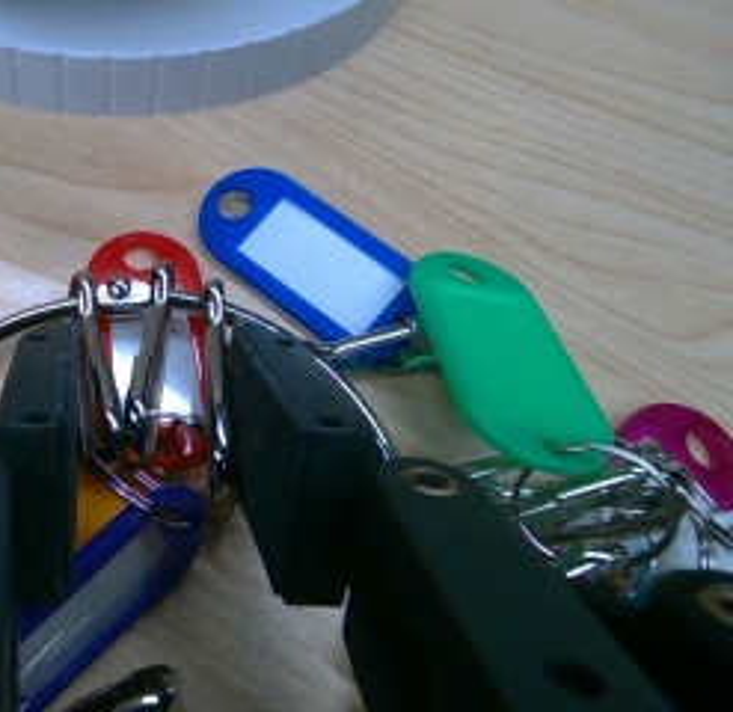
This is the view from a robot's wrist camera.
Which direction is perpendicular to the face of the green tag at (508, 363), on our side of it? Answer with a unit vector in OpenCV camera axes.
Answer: (0.40, -0.67, -0.62)
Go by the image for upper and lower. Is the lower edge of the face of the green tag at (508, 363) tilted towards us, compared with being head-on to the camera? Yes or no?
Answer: yes
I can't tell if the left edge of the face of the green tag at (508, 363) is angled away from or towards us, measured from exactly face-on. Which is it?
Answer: towards
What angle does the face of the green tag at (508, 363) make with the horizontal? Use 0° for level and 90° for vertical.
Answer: 18°
